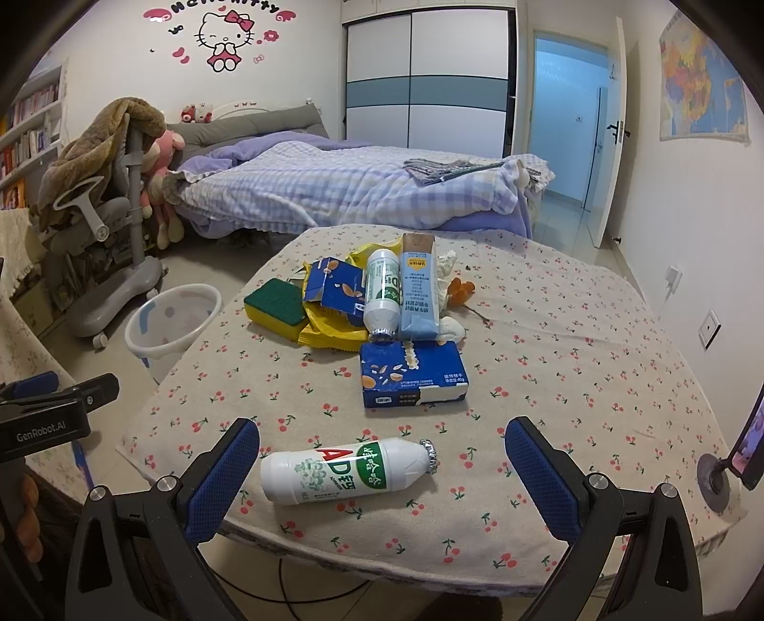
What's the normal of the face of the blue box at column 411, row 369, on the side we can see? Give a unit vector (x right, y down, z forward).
x=0.00, y=-0.81, z=-0.58
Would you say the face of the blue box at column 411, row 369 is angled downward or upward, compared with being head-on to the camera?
Up.
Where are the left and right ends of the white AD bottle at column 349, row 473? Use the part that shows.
column 260, row 483 and column 436, row 455
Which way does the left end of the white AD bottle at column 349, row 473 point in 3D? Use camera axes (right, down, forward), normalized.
x=-0.97, y=0.11, z=-0.20
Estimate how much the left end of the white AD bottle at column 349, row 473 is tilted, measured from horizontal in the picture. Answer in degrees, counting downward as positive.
9
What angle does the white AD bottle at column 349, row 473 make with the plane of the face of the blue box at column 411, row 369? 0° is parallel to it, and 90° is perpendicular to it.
2°.
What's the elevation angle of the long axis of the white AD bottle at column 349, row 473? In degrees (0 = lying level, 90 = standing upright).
1°.
